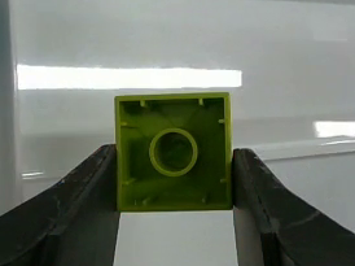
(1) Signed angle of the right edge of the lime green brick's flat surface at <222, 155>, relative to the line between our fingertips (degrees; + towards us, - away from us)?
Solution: 2
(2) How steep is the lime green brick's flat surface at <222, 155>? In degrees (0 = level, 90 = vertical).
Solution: 27°.
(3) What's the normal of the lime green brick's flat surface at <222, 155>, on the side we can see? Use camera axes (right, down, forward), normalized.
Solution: (-0.09, -0.01, -1.00)
